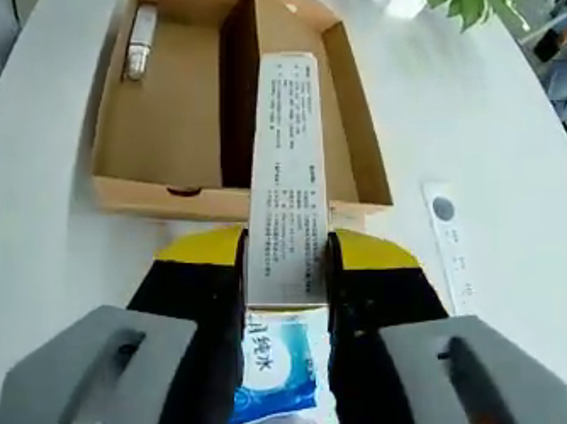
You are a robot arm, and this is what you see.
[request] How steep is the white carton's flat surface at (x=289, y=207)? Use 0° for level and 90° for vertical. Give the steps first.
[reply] Normal (right, down, forward): (0.04, -0.38, -0.92)
Up: (0.35, -0.32, -0.88)
Result: 19°
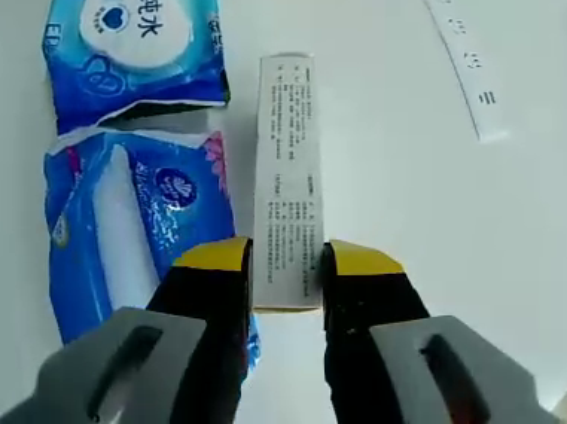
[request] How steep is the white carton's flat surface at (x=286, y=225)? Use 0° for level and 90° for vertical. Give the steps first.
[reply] Normal (right, down, forward): (0.02, -0.23, -0.97)
Up: (0.24, -0.04, -0.97)
Result: 17°
